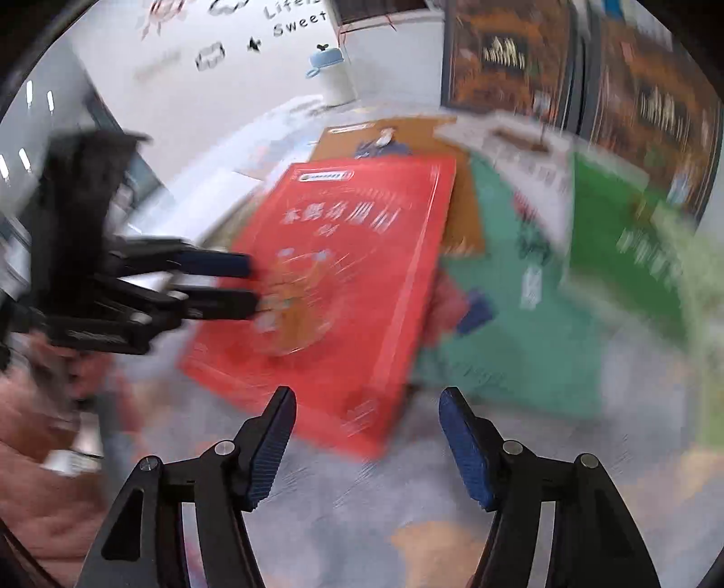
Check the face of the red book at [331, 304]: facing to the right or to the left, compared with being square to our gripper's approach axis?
left
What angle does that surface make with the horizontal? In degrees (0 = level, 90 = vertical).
3 degrees
